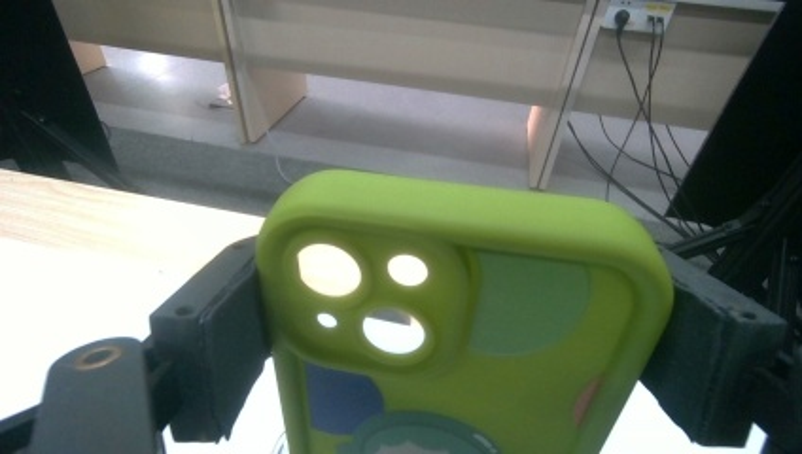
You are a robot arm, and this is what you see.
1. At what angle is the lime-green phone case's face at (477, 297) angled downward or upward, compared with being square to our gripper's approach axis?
6 deg downward
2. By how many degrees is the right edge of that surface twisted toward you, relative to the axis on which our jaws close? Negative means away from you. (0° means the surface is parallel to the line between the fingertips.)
8
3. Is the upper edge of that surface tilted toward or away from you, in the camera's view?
toward me
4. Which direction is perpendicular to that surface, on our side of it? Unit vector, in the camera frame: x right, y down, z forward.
(-0.13, 0.41, -0.90)
